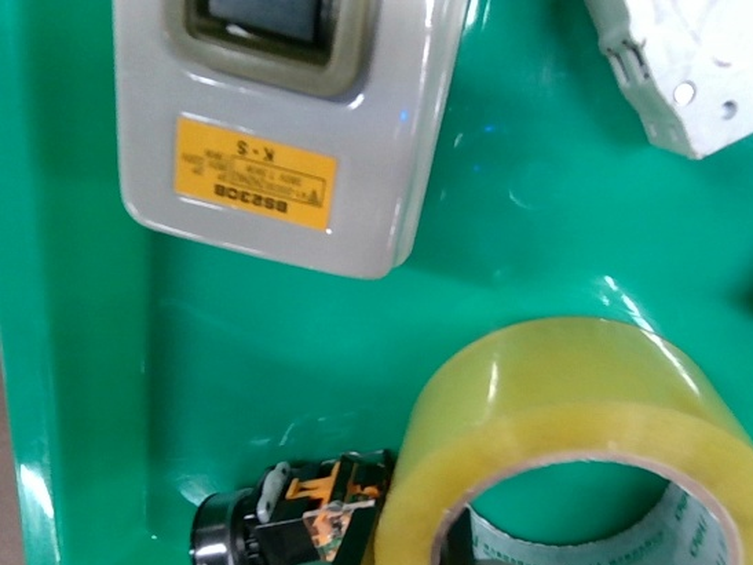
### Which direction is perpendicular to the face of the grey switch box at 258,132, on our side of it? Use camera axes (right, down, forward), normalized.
(-0.15, 0.38, -0.91)

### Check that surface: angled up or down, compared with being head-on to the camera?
down

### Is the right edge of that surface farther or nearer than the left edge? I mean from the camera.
nearer

